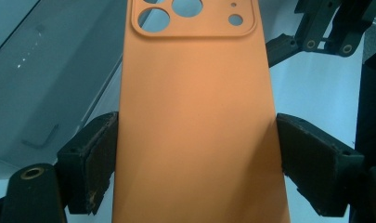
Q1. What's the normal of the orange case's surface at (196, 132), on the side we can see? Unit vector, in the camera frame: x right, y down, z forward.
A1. (0.07, -0.27, -0.96)

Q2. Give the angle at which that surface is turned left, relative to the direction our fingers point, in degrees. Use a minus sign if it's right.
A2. -2

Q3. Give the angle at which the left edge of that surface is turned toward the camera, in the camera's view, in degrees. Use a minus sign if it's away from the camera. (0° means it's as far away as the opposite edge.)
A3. 6

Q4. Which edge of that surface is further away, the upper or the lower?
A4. upper

